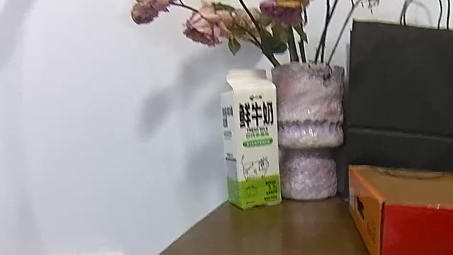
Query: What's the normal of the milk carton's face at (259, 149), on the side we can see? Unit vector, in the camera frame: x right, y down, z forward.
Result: [0.29, -0.02, -0.96]
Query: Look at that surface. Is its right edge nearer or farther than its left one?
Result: Farther.
